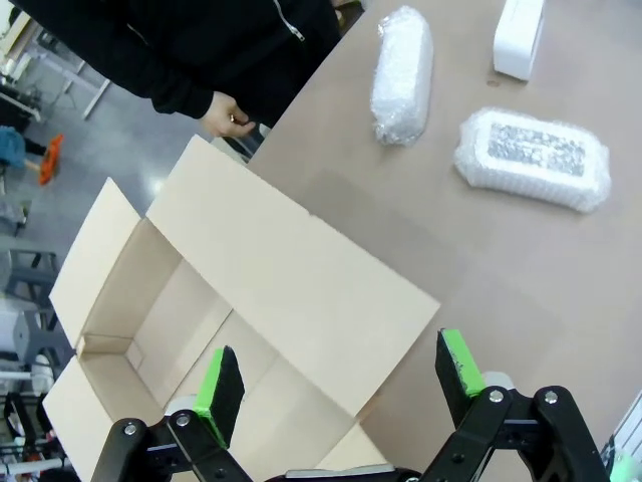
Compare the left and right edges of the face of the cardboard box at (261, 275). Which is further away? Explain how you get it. Normal (right, down, forward): x=-0.37, y=-0.20, z=-0.91
Result: left
